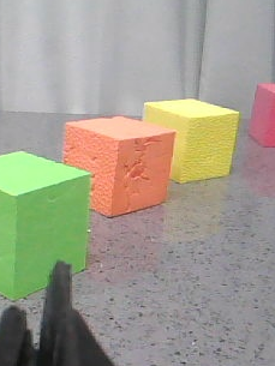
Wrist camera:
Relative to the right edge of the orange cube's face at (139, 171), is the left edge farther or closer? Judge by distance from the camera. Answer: Closer
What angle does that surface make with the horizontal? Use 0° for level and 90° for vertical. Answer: 89 degrees
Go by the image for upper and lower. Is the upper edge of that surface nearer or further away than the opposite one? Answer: Nearer
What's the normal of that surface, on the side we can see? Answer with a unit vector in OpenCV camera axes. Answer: (0.71, 0.29, -0.64)
